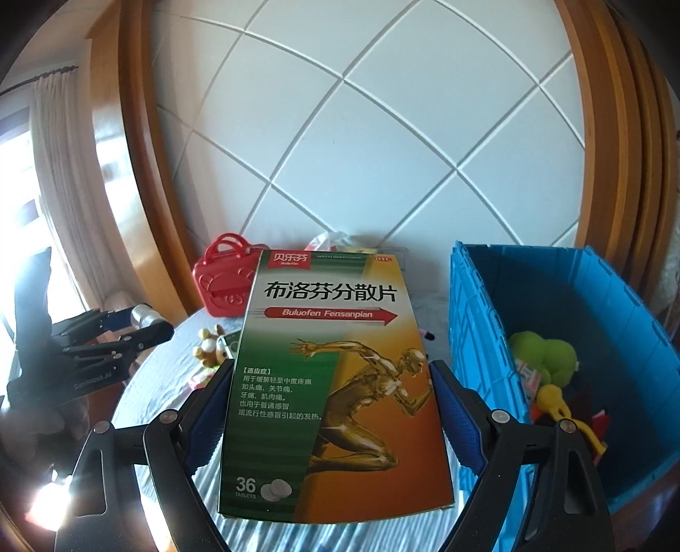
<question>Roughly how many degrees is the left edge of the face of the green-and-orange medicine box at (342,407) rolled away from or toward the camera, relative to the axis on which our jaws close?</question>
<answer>Toward the camera by 4°</answer>
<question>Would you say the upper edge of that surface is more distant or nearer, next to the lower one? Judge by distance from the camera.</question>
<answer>More distant</answer>
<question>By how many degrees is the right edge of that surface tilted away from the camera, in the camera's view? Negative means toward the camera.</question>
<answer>6</answer>
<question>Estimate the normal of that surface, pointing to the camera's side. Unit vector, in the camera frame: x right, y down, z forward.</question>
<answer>[0.09, -0.73, -0.67]</answer>
